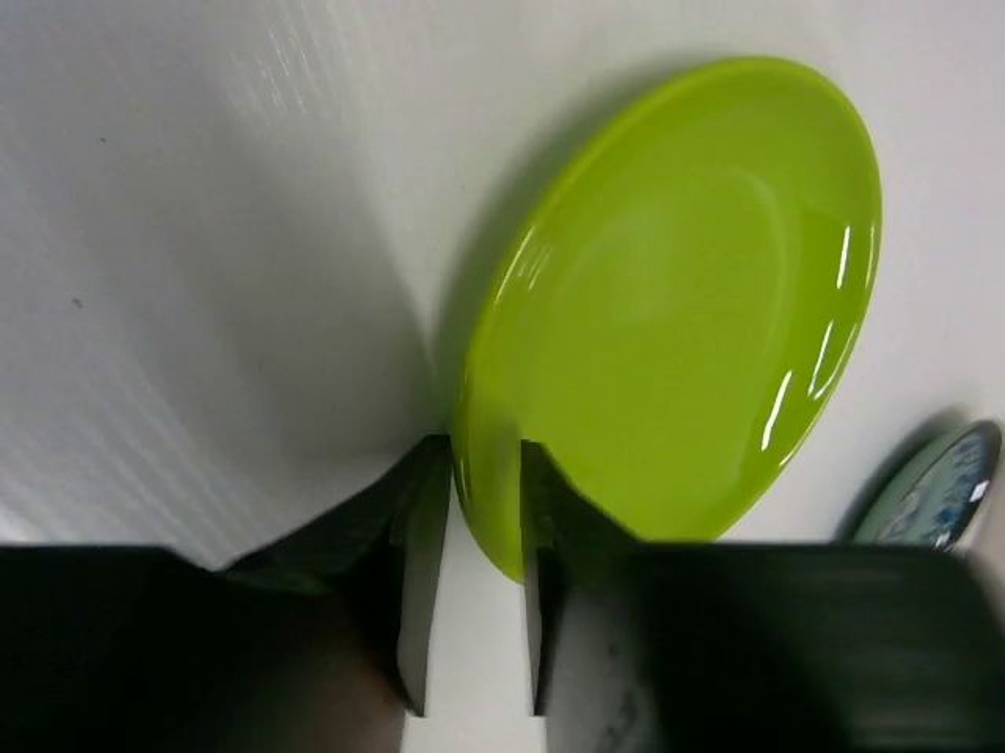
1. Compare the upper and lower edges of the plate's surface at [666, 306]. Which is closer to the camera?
The upper edge
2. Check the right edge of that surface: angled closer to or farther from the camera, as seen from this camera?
Farther from the camera
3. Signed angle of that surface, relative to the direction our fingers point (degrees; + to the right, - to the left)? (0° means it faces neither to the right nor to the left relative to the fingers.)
33
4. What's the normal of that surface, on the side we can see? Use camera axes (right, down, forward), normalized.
(0.51, 0.42, -0.75)
